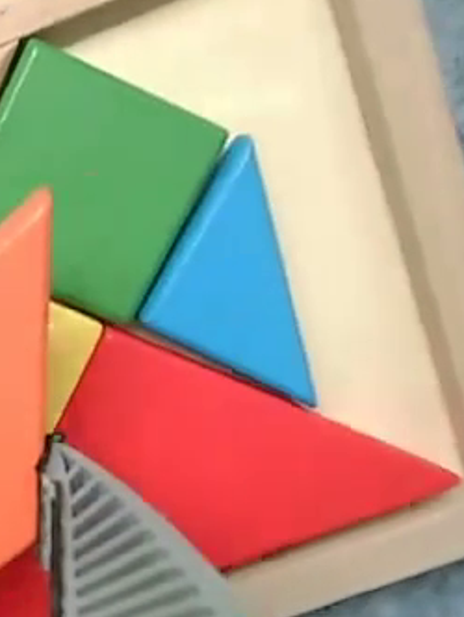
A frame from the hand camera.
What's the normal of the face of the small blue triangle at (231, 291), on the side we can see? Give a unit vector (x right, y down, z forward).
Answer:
x=0.30, y=0.15, z=-0.94
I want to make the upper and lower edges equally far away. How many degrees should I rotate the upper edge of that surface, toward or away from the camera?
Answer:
turn it away from the camera by 8°
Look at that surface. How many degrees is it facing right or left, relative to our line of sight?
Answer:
right by 18°
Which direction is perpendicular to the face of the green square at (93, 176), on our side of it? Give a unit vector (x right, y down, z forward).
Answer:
x=0.29, y=0.15, z=-0.95
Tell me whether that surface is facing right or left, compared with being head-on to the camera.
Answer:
right
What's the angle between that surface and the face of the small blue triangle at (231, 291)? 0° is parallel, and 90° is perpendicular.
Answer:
1°
